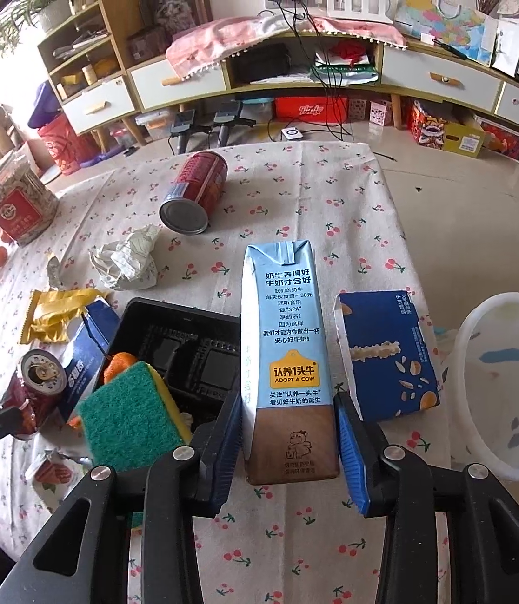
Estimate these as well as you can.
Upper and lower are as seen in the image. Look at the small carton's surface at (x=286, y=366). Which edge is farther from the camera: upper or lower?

The upper edge

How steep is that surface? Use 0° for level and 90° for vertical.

3 degrees

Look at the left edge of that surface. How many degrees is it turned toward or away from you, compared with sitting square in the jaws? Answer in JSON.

{"direction": "away", "degrees": 6}

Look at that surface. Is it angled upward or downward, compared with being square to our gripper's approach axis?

Up

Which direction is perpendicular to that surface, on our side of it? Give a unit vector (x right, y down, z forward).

(-0.20, -0.47, -0.86)

